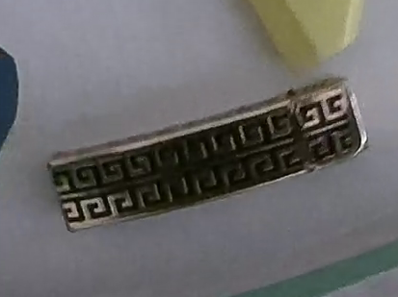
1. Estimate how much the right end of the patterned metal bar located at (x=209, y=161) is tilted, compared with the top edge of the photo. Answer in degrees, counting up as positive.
17
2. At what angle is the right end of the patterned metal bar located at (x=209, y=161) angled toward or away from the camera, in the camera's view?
0°
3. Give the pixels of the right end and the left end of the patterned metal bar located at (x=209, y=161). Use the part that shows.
(x=358, y=109) and (x=57, y=200)
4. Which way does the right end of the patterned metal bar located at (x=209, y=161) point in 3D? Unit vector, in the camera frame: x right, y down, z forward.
[0.95, -0.30, -0.01]
